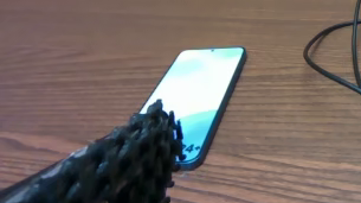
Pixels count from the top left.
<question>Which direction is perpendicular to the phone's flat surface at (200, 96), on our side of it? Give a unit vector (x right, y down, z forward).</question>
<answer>[-0.29, -0.76, -0.59]</answer>
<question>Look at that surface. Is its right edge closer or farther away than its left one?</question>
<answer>closer</answer>
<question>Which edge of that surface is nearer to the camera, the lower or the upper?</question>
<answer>the lower edge</answer>
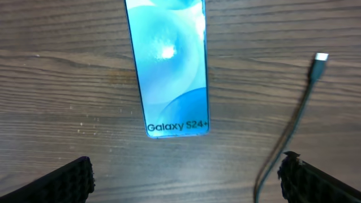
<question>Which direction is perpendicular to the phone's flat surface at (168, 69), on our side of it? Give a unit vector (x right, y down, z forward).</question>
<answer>[-0.02, 0.32, -0.95]</answer>
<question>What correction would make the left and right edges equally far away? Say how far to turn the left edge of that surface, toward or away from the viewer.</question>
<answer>turn it 5° toward the viewer</answer>
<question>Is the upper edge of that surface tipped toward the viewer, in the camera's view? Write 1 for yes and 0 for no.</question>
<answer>1</answer>
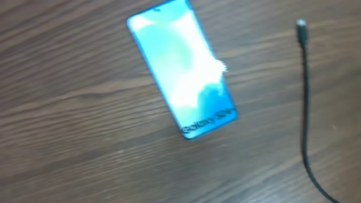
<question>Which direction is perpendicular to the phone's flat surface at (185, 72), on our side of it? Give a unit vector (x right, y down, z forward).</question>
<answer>[-0.11, 0.05, -0.99]</answer>
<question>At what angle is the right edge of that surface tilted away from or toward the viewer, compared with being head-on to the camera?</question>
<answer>5° toward the viewer</answer>
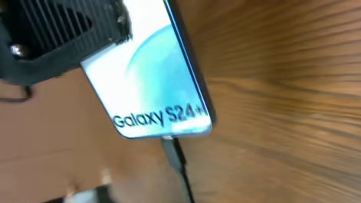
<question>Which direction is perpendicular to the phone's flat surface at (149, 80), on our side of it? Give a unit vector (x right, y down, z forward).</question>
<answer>[-0.54, 0.38, -0.75]</answer>
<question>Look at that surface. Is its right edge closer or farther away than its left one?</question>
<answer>closer</answer>
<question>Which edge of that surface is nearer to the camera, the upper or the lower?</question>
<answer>the upper edge</answer>
